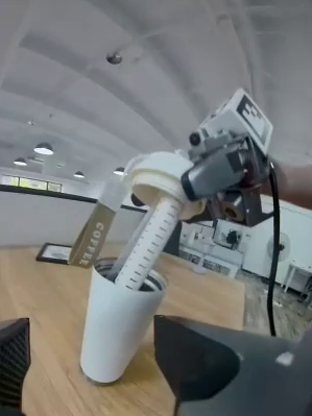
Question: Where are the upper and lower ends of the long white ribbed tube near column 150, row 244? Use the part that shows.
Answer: column 175, row 198 and column 124, row 289

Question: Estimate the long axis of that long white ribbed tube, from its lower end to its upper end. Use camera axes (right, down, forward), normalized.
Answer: (0.44, -0.86, 0.26)

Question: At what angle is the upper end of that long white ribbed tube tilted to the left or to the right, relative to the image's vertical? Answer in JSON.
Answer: {"direction": "right", "degrees": 29}

